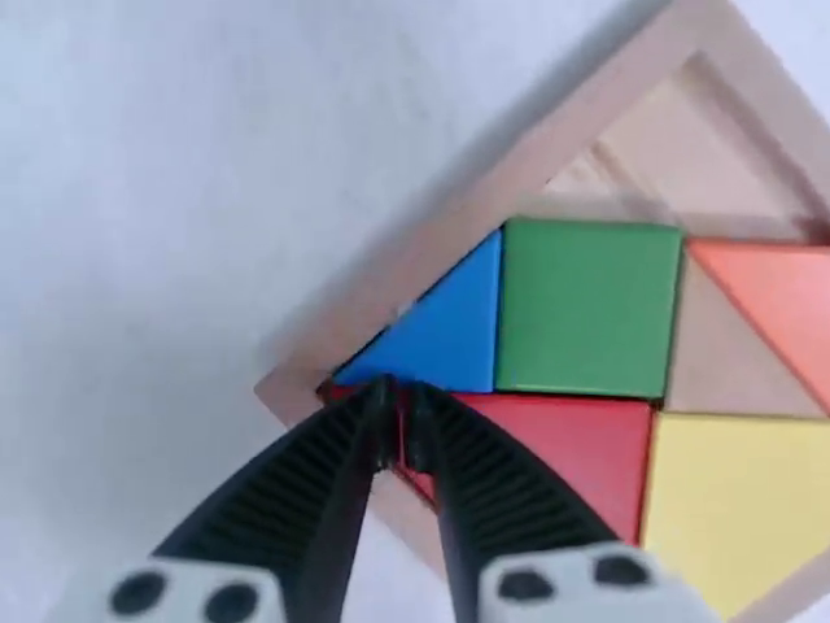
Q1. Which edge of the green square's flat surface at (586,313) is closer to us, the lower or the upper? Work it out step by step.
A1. Normal (right, down, forward): (-0.07, 0.16, -0.98)
Result: upper

